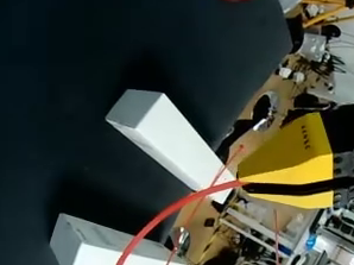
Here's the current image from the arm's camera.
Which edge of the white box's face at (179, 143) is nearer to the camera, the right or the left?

Left

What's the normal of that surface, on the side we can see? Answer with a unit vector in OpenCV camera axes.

x=0.61, y=0.23, z=-0.76

